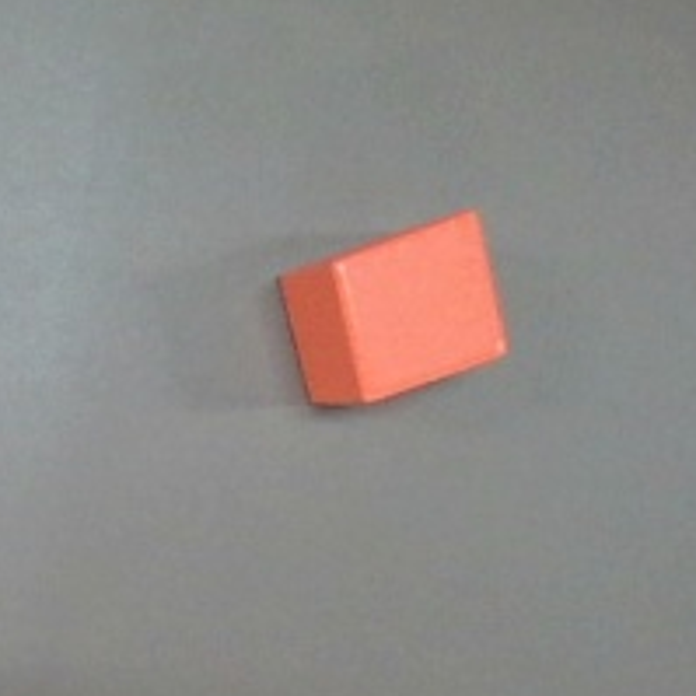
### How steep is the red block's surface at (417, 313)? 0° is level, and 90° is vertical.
2°

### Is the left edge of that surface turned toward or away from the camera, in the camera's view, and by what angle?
Toward the camera by 27°

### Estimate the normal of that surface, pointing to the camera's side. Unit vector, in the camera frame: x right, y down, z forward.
x=0.42, y=-0.06, z=-0.91

